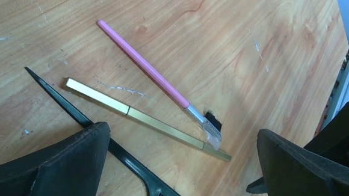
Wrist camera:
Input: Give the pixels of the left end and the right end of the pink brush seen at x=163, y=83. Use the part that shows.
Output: x=99, y=20 and x=224, y=142
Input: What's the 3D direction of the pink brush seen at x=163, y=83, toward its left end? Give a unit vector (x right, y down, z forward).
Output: x=-0.62, y=-0.60, z=-0.51
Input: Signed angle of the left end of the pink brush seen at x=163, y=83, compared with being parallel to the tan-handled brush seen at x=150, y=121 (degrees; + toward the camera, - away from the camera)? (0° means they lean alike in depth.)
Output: -5
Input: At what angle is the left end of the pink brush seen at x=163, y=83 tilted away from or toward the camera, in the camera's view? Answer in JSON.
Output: {"direction": "toward", "degrees": 30}
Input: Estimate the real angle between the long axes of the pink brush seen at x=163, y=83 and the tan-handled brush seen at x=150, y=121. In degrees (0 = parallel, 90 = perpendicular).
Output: 12 degrees
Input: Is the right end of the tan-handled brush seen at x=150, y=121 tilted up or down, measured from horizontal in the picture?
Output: Down
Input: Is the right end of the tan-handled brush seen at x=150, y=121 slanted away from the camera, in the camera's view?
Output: Yes
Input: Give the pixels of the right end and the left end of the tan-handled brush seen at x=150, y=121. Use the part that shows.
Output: x=230, y=159 and x=66, y=81
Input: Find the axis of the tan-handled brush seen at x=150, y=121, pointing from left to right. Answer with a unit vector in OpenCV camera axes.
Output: x=0.70, y=0.42, z=0.59
